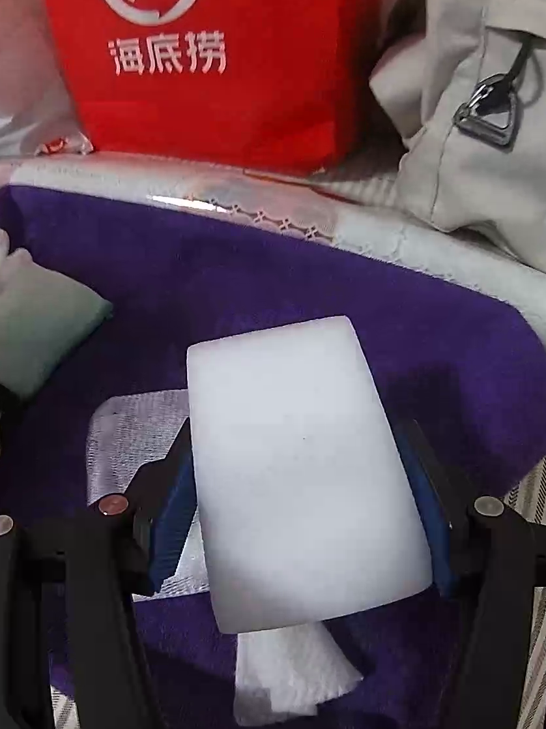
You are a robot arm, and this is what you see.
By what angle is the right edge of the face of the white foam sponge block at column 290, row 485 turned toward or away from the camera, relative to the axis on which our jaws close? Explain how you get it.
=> Normal (right, down, forward): (-0.05, -0.55, -0.84)
Line between the fingertips: (1.00, 0.01, -0.07)
Result: 0 degrees
